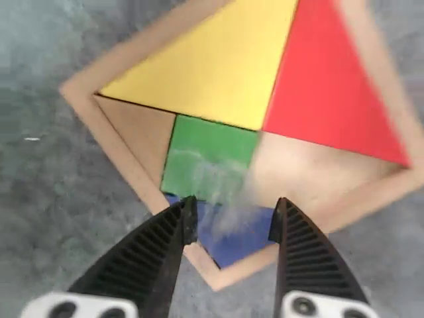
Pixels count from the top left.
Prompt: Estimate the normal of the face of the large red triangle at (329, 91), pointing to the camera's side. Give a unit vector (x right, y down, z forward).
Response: x=0.05, y=0.24, z=-0.97

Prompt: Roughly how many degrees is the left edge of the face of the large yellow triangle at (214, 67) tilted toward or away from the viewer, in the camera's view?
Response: Toward the viewer by 1 degree

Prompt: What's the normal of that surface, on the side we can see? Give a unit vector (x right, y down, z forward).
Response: x=0.01, y=0.20, z=-0.98

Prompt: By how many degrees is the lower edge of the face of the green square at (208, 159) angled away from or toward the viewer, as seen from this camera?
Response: Away from the viewer by 16 degrees

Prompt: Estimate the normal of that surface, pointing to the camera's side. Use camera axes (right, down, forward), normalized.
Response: x=0.02, y=0.28, z=-0.96

